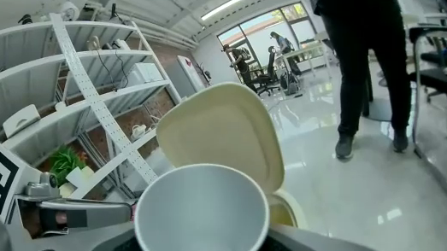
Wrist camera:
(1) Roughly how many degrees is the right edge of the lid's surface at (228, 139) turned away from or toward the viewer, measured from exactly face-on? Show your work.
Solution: Normal (right, down, forward): x=-0.09, y=0.43, z=-0.90
Result: 4° toward
